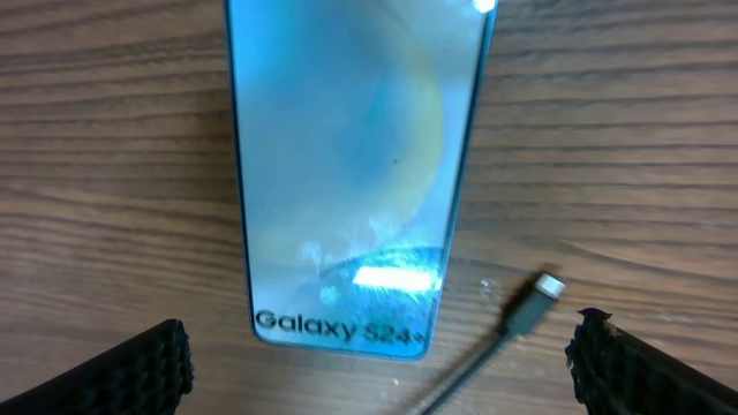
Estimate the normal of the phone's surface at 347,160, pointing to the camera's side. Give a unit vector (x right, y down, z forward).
[-0.09, 0.45, -0.89]
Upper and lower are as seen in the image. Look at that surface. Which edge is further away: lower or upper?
Lower
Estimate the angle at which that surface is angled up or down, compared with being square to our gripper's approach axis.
1° down
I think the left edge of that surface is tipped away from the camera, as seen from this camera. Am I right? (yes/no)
Yes
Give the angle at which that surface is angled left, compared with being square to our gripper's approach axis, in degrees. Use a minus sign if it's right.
5
